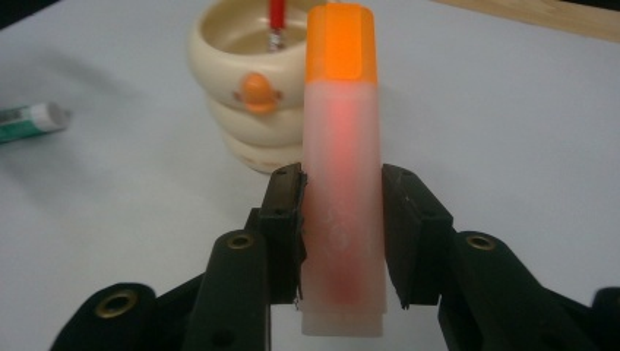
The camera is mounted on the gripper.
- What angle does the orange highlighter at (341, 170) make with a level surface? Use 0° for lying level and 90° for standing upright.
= 24°.
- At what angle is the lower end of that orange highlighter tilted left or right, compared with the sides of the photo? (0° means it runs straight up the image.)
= Right by 2°.
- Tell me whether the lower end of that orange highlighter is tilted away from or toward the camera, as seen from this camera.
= Toward.
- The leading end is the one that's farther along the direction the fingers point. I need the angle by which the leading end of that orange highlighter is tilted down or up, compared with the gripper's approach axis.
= Up by 62°.
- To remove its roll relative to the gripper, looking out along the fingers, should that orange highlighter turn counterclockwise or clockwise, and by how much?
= Turn it clockwise by 1°.
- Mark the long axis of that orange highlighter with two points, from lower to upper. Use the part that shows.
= (346, 335) and (335, 3)
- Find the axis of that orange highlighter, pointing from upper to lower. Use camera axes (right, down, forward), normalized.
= [0.02, 0.99, -0.17]
